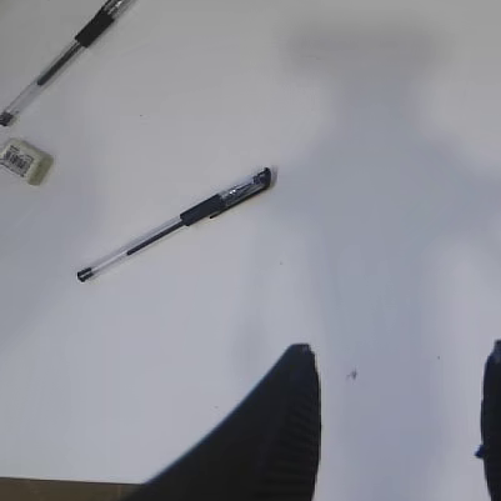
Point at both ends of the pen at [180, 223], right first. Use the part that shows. [273, 174] and [77, 277]
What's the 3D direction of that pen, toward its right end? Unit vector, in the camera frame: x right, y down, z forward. [0.83, -0.44, -0.35]
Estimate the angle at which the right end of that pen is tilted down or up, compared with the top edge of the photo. 28° up
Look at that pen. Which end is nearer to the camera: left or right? Right
